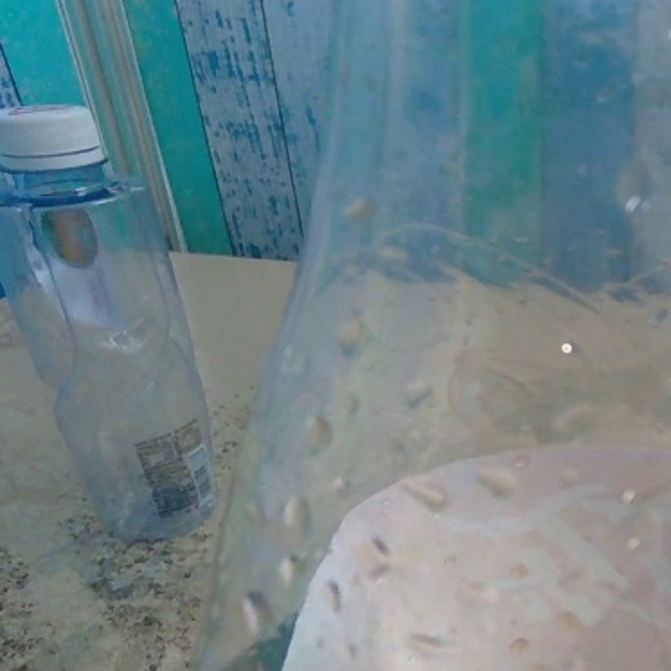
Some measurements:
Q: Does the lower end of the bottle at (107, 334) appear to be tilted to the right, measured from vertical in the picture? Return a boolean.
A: True
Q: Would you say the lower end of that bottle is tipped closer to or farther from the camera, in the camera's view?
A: Farther
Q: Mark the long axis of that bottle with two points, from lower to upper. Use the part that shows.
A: (165, 539) and (43, 106)
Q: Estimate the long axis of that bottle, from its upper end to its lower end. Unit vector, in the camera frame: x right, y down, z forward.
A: x=0.12, y=0.94, z=0.31
